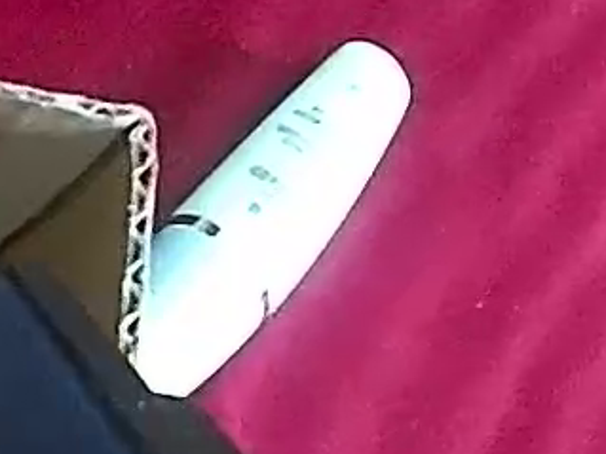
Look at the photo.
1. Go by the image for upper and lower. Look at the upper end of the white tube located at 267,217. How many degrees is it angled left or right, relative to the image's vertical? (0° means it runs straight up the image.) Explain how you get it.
Ends: upper 386,50; lower 135,373
Result: Right by 38 degrees
